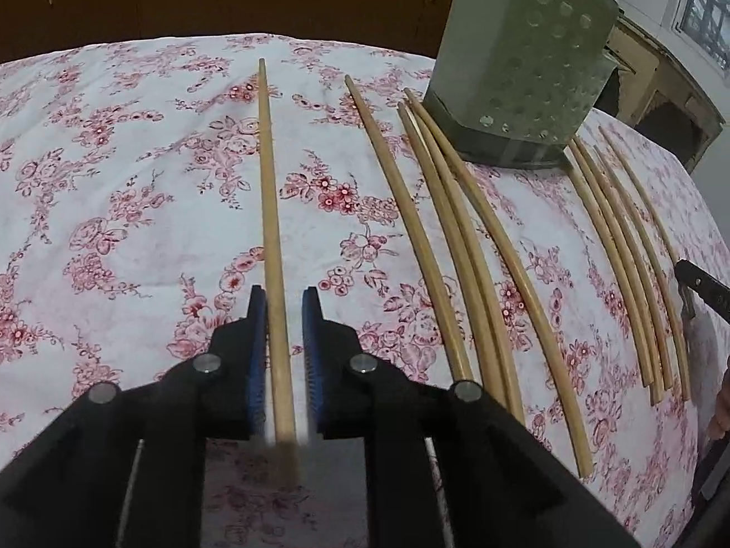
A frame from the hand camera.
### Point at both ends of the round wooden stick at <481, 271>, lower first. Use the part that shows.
<517, 424> and <421, 124>

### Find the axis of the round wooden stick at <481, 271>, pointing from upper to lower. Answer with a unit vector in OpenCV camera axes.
x=0.14, y=0.87, z=-0.46

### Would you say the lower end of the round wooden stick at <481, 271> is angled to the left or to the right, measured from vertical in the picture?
Right

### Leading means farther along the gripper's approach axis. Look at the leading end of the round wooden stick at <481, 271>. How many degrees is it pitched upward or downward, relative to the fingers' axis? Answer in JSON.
{"direction": "up", "degrees": 36}

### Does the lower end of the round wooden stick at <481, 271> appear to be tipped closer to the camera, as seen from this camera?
Yep

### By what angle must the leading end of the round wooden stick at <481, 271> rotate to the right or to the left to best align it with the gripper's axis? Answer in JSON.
{"turn": "right", "degrees": 1}

